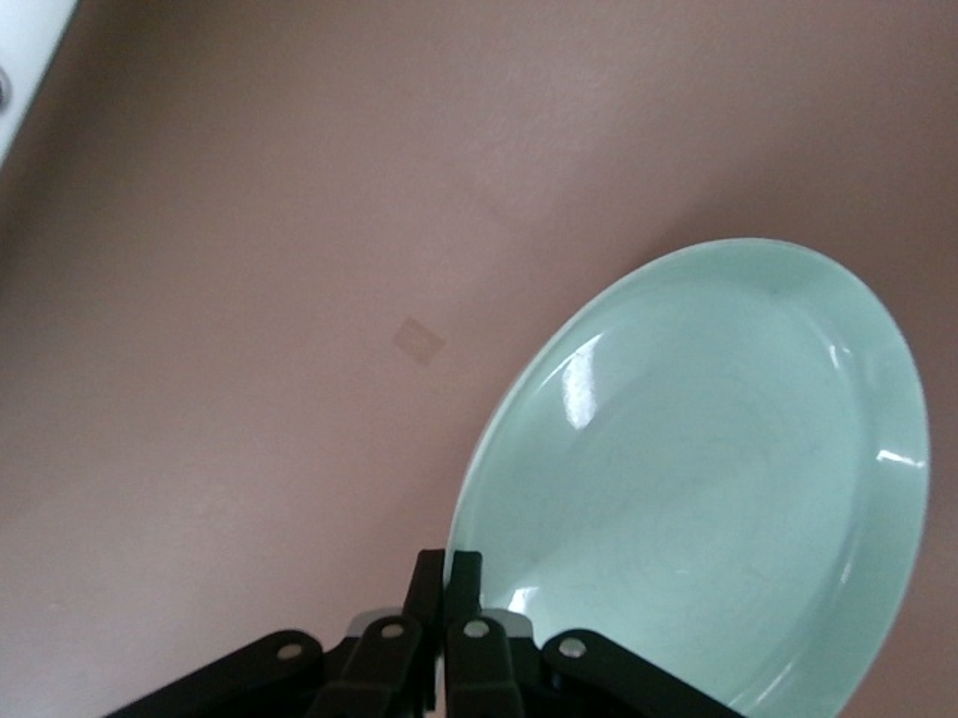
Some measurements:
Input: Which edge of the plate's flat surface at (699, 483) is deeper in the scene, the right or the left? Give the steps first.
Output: Normal (right, down, forward): [0.32, 0.17, -0.93]
Result: right
